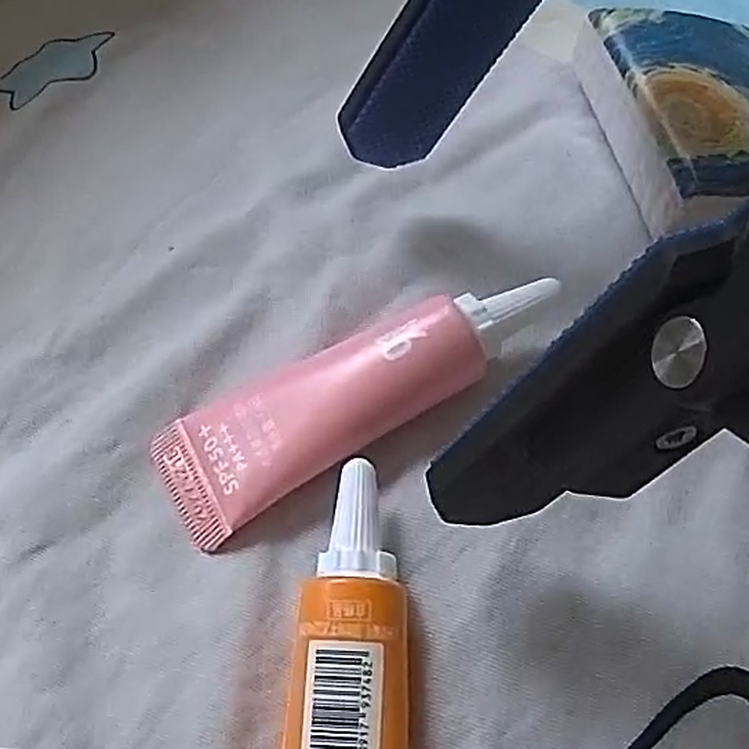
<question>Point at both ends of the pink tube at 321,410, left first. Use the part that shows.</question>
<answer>168,499 and 475,325</answer>
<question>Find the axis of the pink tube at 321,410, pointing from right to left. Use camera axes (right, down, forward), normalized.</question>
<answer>(-0.87, 0.49, -0.04)</answer>
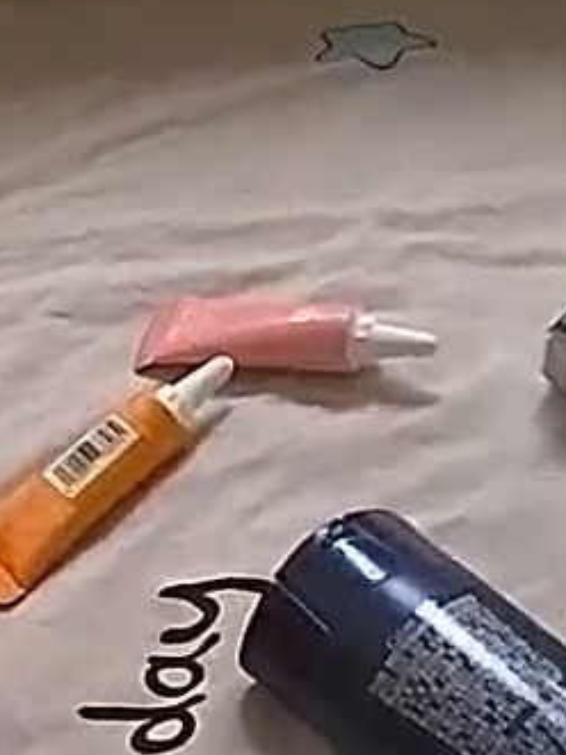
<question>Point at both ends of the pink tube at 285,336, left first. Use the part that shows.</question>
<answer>136,329 and 434,346</answer>
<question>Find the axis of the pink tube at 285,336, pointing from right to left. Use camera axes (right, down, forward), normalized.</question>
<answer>(-0.92, -0.07, 0.40)</answer>
